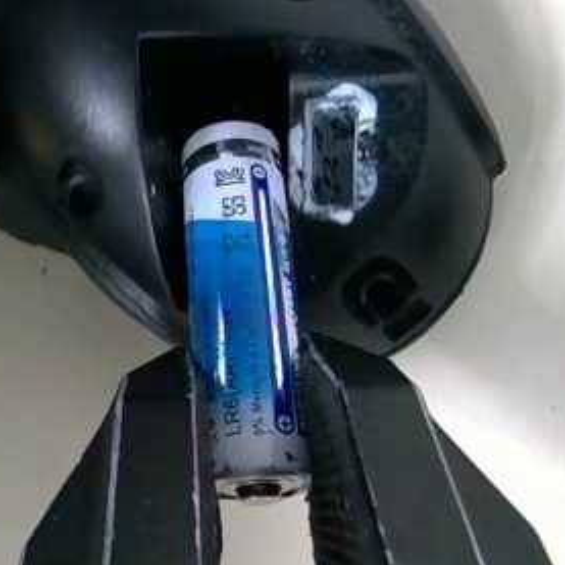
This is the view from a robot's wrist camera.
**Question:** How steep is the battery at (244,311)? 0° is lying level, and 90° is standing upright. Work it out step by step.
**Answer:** Ends: upper (230,121); lower (257,501)
Axis, lower to upper (right, down, forward): (-0.09, -0.88, 0.48)
Up: (-0.23, -0.03, -0.97)
Result: 25 deg

